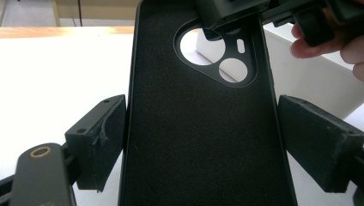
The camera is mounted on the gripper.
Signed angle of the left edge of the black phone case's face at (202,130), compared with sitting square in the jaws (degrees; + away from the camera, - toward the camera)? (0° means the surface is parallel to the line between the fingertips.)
0

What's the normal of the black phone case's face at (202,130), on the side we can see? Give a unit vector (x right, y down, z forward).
x=-0.01, y=-0.22, z=-0.98

